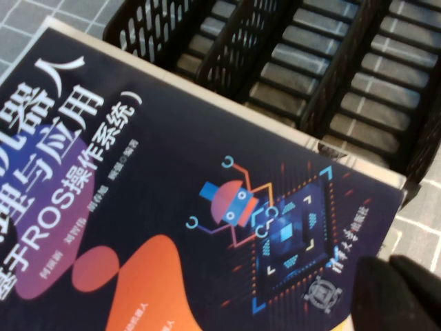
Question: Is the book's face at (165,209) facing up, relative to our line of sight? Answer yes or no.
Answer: yes

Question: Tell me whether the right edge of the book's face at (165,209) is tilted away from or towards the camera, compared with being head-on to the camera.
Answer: towards

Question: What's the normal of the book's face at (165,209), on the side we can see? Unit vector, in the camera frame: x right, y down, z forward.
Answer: (-0.12, -0.37, -0.92)

